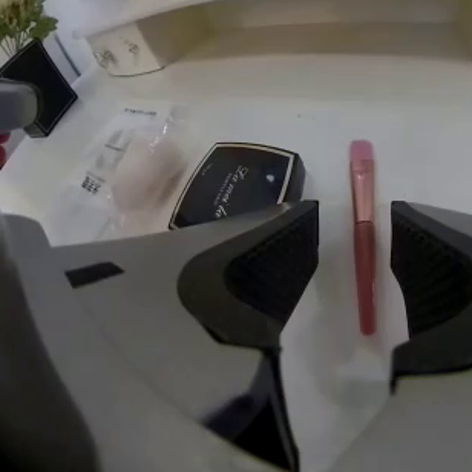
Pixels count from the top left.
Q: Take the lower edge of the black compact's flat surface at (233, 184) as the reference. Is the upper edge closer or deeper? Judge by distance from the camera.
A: Deeper
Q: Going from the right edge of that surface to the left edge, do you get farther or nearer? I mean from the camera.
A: Farther
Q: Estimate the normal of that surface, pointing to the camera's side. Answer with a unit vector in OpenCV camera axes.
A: x=-0.47, y=-0.26, z=-0.84
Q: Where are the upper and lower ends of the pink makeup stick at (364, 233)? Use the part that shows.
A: (362, 141) and (366, 335)
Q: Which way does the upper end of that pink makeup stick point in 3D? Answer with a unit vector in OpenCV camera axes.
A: x=0.27, y=-0.93, z=0.24
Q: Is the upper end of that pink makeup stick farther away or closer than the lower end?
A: Farther away
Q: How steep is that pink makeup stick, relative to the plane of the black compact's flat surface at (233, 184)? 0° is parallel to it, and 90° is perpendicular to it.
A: 5°
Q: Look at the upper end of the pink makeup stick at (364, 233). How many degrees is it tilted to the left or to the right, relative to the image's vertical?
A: To the left by 1°
